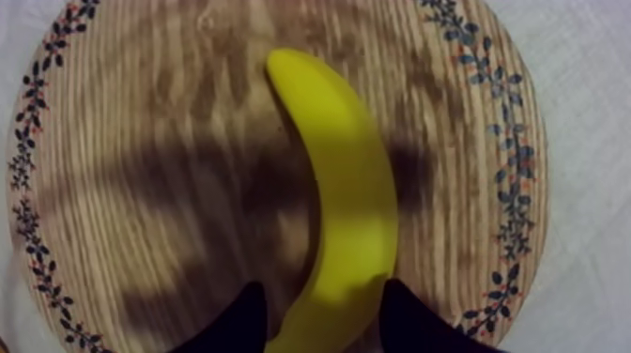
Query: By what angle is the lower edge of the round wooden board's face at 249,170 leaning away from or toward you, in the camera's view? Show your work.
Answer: Normal (right, down, forward): (-0.03, 0.05, -1.00)
Result: away from me by 2°
